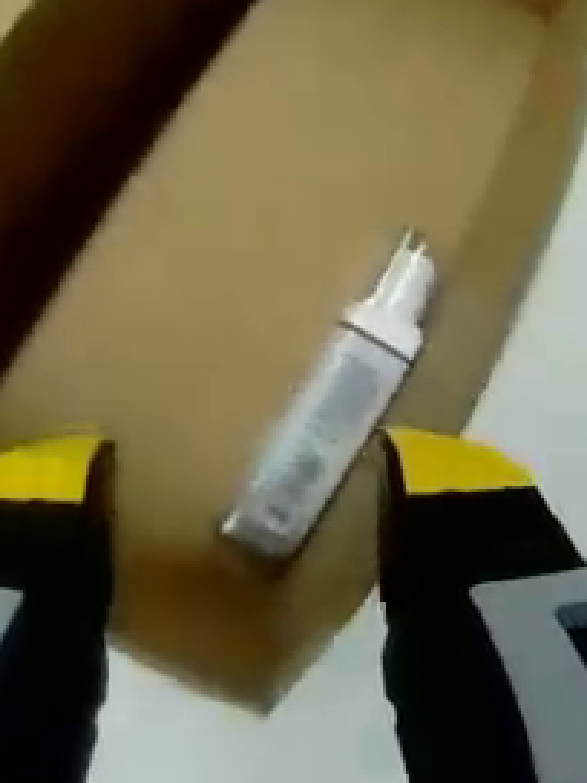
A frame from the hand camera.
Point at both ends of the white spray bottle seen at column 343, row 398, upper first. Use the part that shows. column 428, row 239 and column 248, row 550
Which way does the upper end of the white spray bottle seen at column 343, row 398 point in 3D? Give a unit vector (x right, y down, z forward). [0.50, -0.86, 0.07]
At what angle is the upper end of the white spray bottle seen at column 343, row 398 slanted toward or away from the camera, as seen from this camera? away by 6 degrees
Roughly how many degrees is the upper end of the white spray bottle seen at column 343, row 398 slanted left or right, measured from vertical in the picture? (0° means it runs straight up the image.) right by 30 degrees
